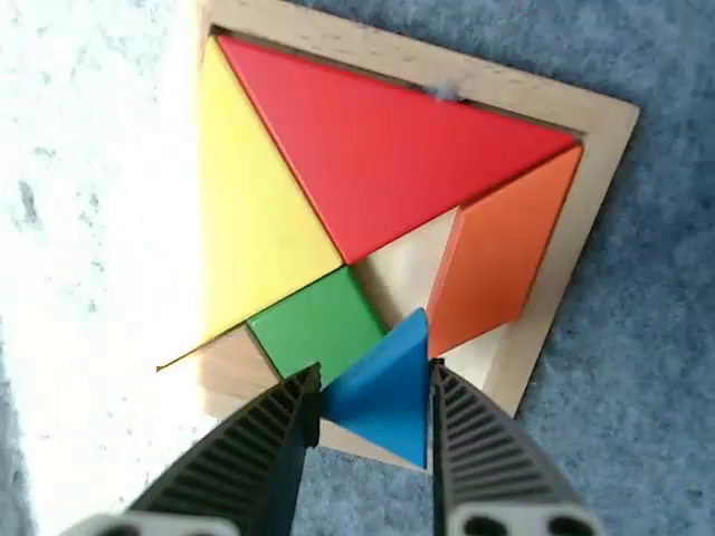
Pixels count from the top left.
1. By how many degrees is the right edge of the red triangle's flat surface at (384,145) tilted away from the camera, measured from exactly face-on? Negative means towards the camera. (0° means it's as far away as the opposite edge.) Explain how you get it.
Normal (right, down, forward): [-0.07, 0.38, -0.92]
Result: -1
